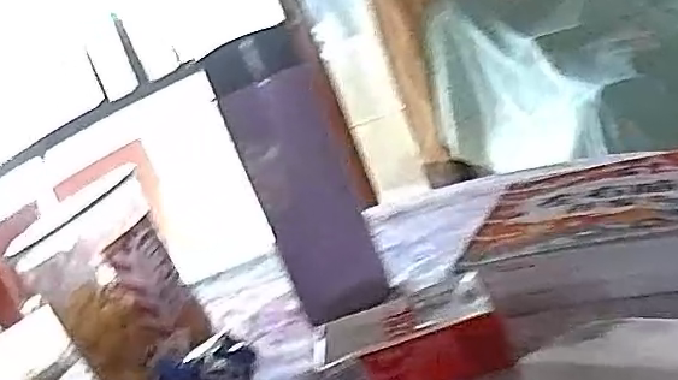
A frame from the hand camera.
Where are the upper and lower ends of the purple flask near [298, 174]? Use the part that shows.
[249, 35] and [348, 315]
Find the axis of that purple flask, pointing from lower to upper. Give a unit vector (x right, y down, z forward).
(-0.32, -0.94, -0.11)
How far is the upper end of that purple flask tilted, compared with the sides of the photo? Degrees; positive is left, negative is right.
19
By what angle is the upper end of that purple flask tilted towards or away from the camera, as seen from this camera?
4 degrees towards.
